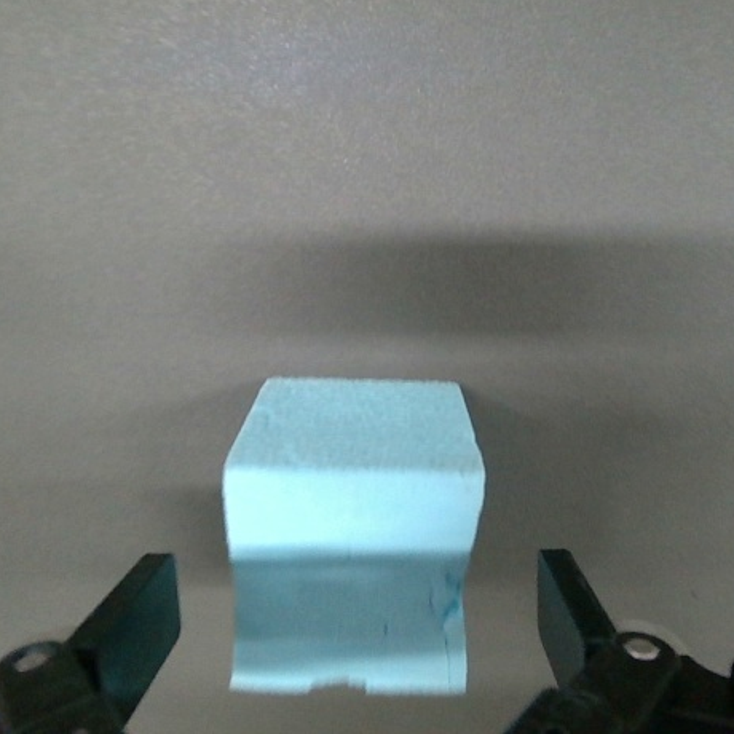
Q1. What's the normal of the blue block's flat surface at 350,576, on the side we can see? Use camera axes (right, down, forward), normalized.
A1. (-0.05, 0.27, -0.96)

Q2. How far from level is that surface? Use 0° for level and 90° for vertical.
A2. 2 degrees.

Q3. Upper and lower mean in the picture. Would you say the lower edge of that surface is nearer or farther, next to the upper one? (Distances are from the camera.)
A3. Farther.

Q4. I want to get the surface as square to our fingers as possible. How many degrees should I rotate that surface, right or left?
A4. 0 degrees.

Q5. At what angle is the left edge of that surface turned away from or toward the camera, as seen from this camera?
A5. Away by 5 degrees.

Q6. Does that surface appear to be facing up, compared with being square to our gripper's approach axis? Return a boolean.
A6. False

